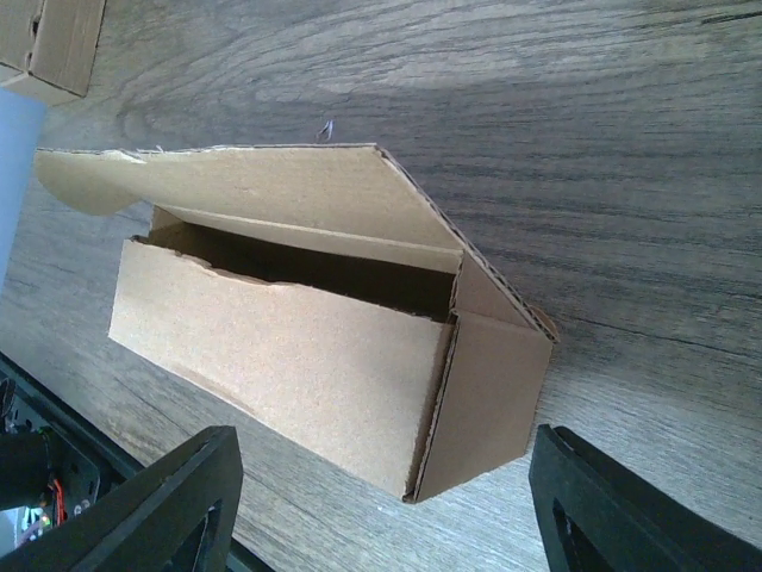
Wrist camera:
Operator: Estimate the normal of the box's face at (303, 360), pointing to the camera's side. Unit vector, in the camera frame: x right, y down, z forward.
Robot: x=-0.57, y=-0.11, z=-0.82
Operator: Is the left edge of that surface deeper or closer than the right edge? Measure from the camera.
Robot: Deeper
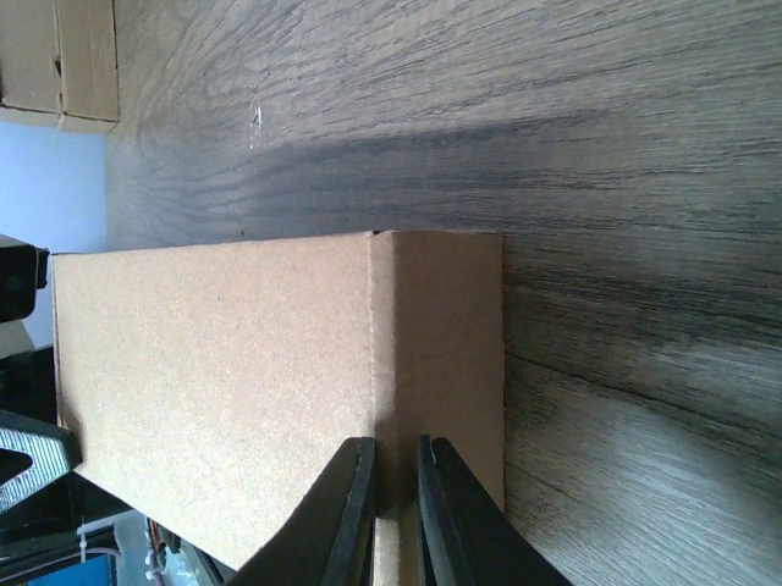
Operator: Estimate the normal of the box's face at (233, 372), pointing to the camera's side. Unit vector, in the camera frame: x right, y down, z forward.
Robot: x=-0.63, y=0.04, z=-0.77
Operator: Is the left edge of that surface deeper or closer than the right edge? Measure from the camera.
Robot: Deeper
